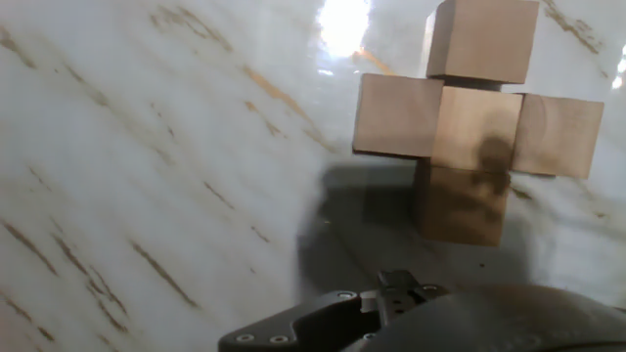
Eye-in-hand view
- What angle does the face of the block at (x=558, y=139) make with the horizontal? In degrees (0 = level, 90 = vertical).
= 1 deg.
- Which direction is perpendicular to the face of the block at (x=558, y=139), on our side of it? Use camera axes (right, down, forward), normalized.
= [-0.07, 0.18, -0.98]
